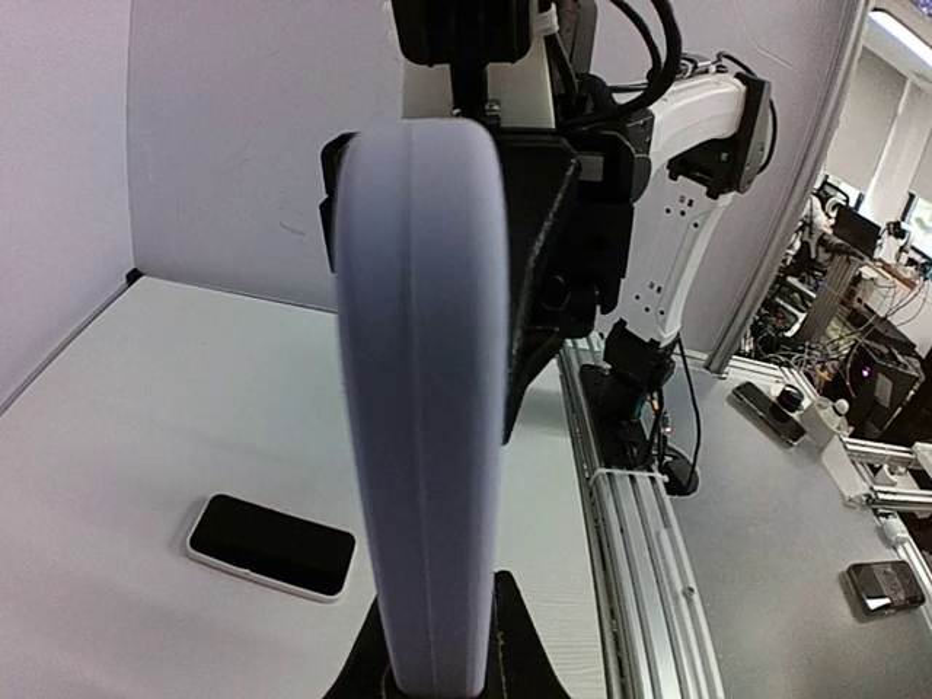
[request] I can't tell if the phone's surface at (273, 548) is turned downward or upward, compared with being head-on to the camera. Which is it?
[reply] up
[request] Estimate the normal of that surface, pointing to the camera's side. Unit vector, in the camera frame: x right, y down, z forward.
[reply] (0.22, -0.79, -0.57)
